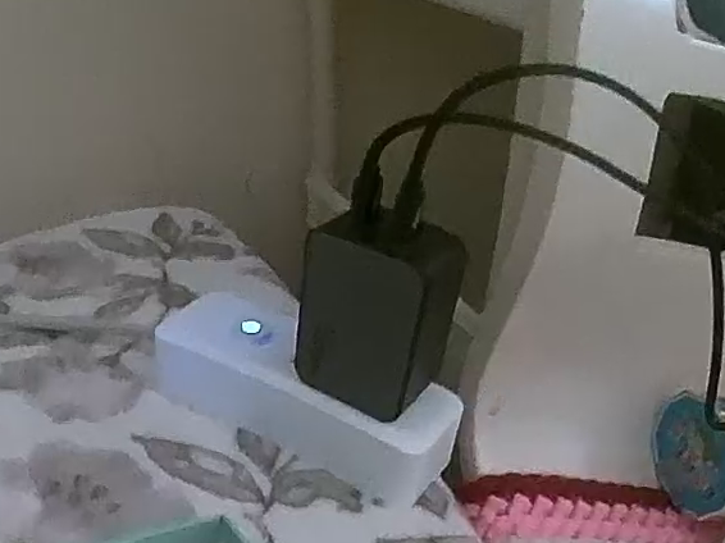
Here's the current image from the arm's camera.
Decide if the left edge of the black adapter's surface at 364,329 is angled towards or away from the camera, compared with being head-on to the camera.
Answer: away from the camera
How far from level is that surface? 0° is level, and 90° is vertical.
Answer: 89 degrees
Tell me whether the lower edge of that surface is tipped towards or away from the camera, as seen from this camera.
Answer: away from the camera
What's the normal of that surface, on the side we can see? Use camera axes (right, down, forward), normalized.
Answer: [-0.42, 0.37, -0.83]
